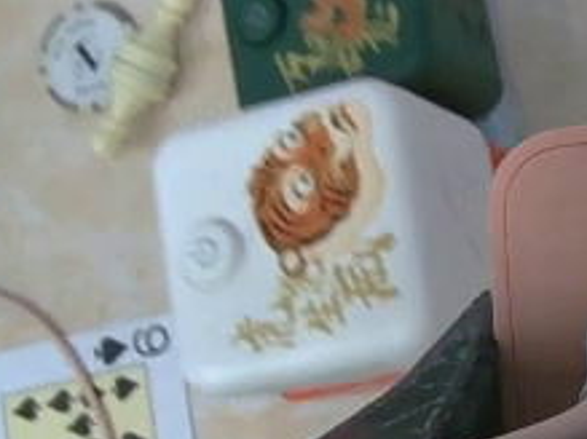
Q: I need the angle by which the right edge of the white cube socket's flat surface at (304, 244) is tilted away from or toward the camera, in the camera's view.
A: toward by 27°
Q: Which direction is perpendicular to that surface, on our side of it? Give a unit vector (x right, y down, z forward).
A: x=-0.47, y=-0.09, z=-0.88
